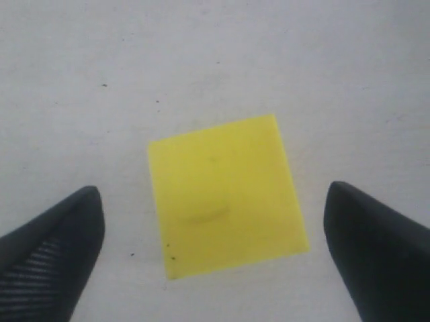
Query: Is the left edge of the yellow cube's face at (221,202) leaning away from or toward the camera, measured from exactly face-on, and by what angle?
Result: Away from the camera by 4°.
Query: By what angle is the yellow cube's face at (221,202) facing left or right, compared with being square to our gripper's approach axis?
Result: Left by 10°.
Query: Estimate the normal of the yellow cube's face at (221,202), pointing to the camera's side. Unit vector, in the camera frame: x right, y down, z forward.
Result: (-0.09, -0.24, -0.97)
